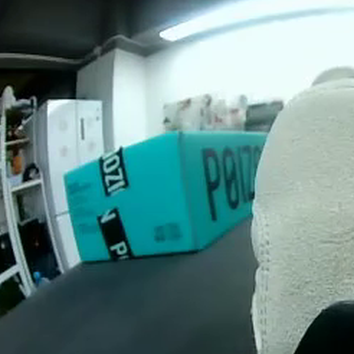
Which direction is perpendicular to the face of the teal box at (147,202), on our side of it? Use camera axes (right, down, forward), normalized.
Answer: x=-0.55, y=0.14, z=-0.83
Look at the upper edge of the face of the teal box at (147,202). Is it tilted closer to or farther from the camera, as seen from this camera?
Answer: closer
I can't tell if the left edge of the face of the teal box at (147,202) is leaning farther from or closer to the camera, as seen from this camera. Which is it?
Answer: farther
